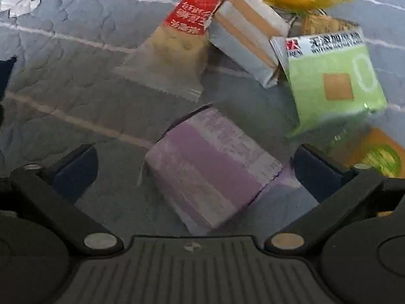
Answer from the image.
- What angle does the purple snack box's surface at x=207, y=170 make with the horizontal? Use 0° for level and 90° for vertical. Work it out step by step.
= Normal (right, down, forward): [0.04, -0.51, -0.86]
Up: [-0.03, -0.53, -0.85]
Result: 4 deg.
